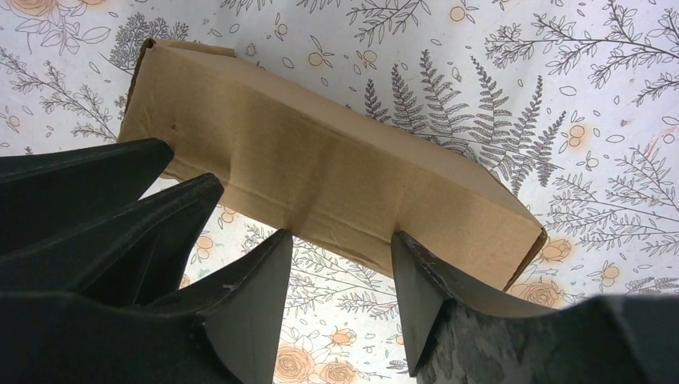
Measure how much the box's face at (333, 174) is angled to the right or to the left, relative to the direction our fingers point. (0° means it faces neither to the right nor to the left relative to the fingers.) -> 3° left
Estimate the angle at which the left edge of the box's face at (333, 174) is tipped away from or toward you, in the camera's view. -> 5° away
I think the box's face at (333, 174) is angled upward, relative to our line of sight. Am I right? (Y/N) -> N
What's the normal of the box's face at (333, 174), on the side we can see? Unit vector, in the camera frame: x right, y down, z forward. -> (-0.06, 0.28, -0.96)
